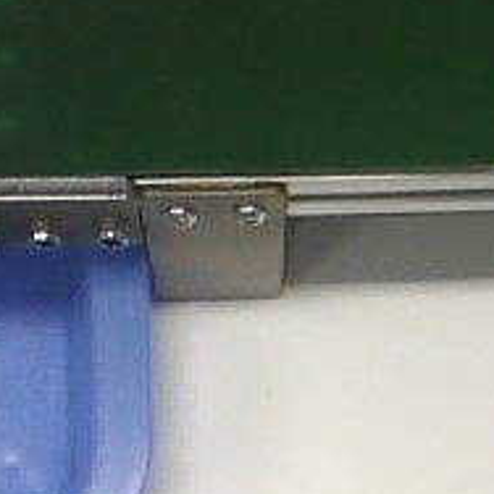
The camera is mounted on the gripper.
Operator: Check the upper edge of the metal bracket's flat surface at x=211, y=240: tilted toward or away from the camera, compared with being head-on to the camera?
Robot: toward
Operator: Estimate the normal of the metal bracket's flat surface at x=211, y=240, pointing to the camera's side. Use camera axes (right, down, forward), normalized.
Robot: (0.07, 0.92, -0.38)
